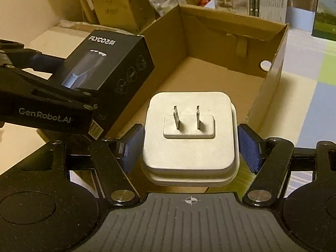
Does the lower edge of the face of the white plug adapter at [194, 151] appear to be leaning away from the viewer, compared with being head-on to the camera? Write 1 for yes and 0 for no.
0
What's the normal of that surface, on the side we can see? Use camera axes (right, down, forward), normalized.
(-0.10, -0.47, -0.88)
